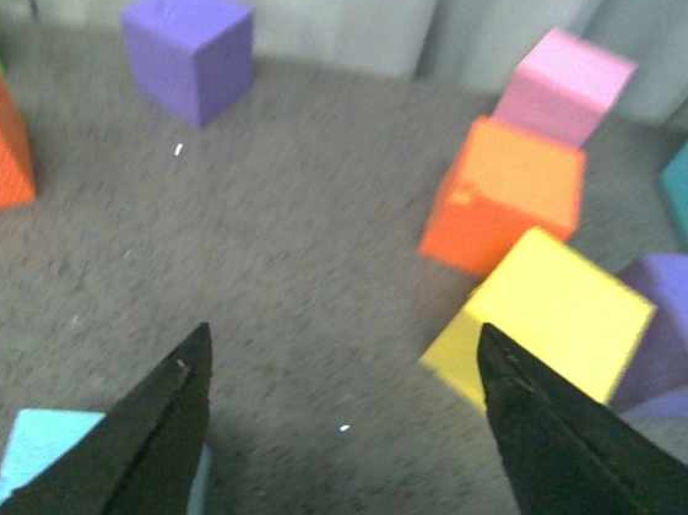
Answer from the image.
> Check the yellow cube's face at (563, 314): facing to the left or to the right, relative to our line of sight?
Right
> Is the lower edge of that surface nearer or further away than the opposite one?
Nearer
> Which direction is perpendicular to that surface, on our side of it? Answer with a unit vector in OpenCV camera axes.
(0.14, -0.54, -0.83)
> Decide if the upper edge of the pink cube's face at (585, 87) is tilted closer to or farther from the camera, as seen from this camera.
Farther
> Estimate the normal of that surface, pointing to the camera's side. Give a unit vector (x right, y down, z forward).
(0.13, -0.49, -0.86)
